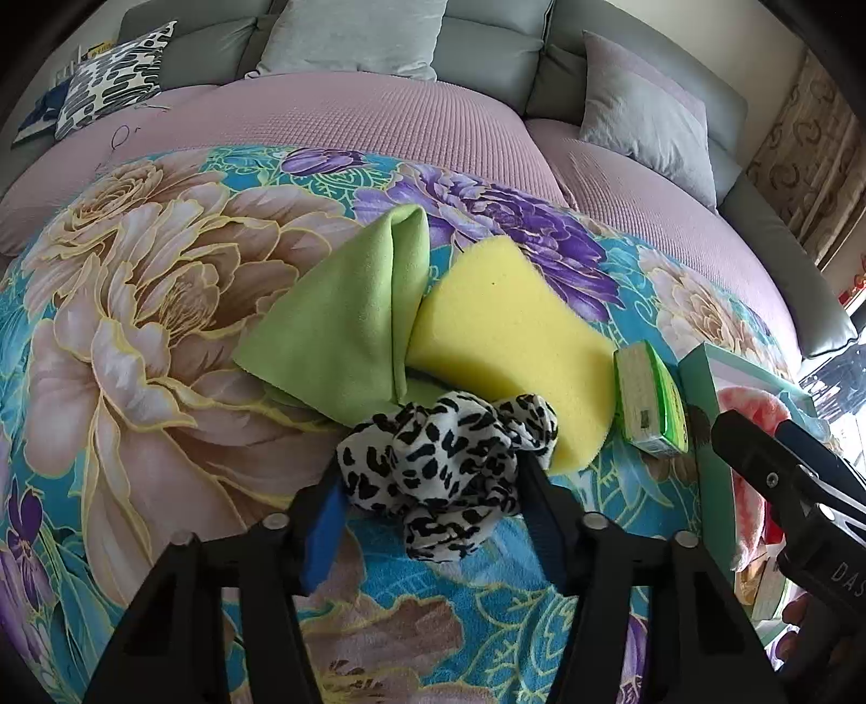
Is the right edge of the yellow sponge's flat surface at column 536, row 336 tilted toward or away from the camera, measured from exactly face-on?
away from the camera

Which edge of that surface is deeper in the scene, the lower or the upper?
the upper edge

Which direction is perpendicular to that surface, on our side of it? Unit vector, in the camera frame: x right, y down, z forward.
x=0.47, y=-0.41, z=-0.78

